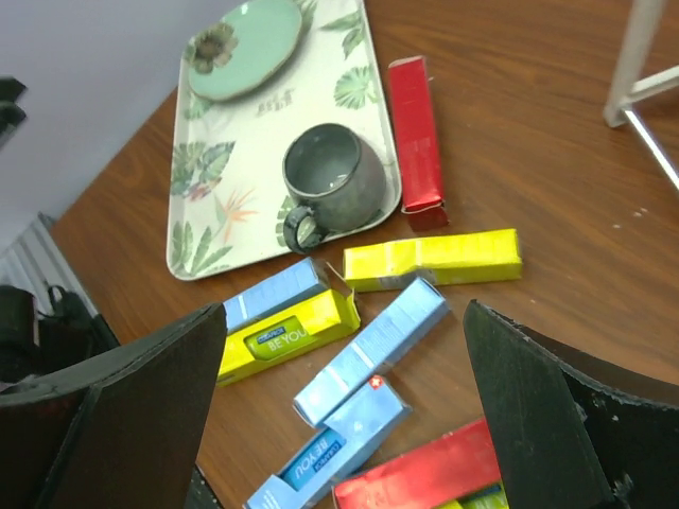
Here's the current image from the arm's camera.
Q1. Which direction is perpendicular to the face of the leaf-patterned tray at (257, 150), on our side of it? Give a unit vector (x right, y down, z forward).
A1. x=-0.37, y=-0.36, z=-0.86

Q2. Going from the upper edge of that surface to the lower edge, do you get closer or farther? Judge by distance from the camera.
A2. closer

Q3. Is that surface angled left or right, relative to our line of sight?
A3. left

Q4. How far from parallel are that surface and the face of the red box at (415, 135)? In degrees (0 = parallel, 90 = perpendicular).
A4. 2 degrees

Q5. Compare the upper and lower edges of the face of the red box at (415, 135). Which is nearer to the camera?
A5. lower

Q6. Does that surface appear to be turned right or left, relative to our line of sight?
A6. left

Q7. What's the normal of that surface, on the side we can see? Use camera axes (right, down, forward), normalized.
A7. x=-0.39, y=-0.38, z=-0.84

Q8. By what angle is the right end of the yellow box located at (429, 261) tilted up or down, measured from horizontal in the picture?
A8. 6 degrees up

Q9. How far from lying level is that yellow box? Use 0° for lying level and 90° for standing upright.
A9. 2 degrees

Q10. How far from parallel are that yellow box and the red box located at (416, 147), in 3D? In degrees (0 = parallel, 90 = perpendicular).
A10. 86 degrees

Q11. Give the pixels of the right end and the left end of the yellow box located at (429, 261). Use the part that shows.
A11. (520, 252) and (343, 270)

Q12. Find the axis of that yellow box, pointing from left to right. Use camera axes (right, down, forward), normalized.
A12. x=0.94, y=-0.11, z=-0.32

